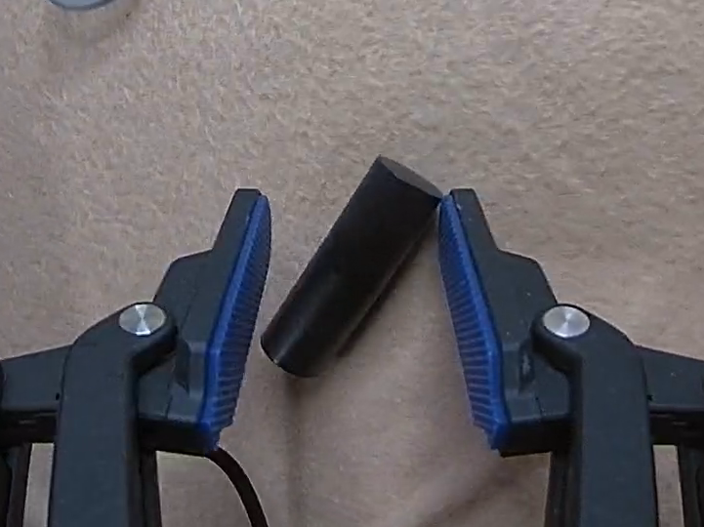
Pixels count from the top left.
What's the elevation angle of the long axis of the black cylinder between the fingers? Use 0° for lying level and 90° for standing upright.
1°
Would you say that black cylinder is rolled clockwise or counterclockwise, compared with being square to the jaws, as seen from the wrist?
Clockwise
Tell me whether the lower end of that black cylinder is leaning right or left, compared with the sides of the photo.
Left
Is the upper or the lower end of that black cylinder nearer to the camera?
The upper end
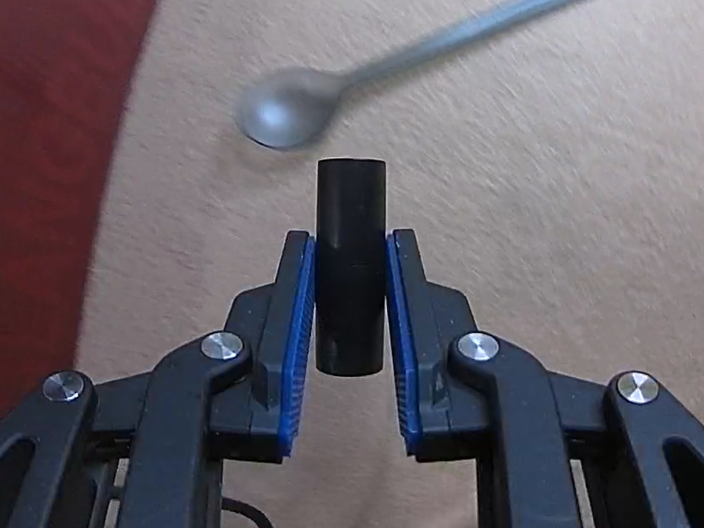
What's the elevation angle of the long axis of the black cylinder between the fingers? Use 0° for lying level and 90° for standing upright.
13°
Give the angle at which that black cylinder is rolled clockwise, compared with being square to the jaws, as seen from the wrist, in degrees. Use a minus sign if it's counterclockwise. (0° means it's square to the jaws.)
0
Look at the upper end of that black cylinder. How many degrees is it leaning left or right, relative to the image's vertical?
0°
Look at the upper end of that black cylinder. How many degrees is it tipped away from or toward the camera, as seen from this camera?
Toward the camera by 9°
